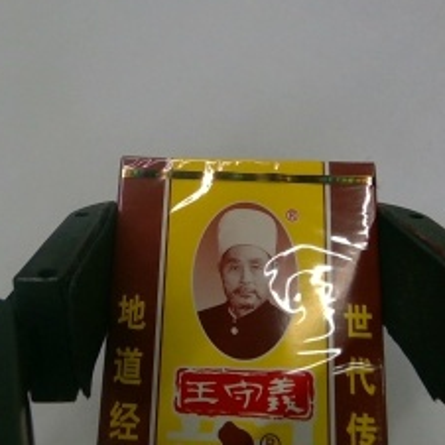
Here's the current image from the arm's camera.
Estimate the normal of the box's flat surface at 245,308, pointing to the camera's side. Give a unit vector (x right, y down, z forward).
[0.02, -0.21, -0.98]
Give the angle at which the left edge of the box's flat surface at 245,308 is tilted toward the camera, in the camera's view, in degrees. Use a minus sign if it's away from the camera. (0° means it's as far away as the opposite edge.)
4
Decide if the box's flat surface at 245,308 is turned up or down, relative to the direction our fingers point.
up
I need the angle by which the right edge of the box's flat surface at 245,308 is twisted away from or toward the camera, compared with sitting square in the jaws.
toward by 2°
